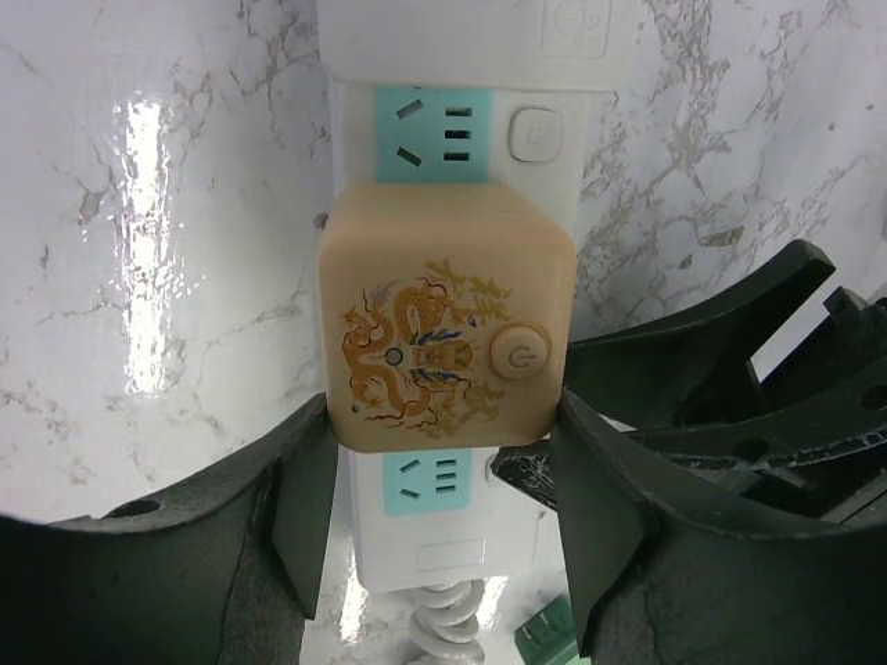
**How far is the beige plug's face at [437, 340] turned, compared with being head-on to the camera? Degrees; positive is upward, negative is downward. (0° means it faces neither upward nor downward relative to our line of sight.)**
-22

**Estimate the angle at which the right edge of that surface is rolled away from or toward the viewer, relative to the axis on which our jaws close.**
8 degrees away

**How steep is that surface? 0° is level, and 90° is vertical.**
12 degrees

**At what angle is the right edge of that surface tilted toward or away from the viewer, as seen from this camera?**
7 degrees away

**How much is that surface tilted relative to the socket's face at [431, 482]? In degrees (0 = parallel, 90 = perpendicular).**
5 degrees

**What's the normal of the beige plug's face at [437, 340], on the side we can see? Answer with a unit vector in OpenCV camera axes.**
[0.13, 0.36, -0.93]

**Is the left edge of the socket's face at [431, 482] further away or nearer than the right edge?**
Nearer

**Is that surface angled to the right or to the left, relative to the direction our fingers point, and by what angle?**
12 degrees right

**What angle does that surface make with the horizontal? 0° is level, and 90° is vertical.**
8 degrees

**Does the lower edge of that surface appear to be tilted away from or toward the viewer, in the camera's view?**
Away

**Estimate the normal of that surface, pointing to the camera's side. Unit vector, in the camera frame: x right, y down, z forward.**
[0.18, 0.41, -0.89]

